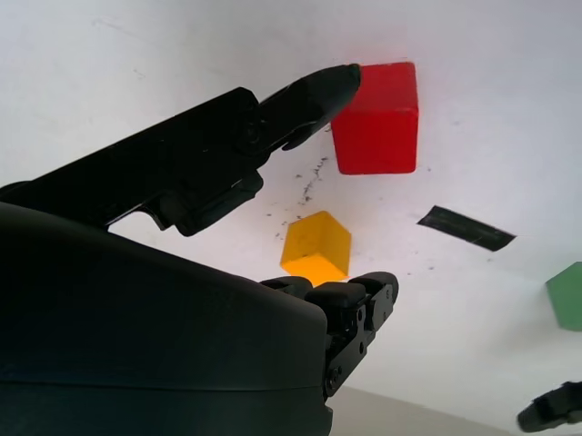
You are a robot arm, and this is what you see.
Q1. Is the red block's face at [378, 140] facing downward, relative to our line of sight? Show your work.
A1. Normal (right, down, forward): (-0.19, 0.76, -0.62)
Result: Yes

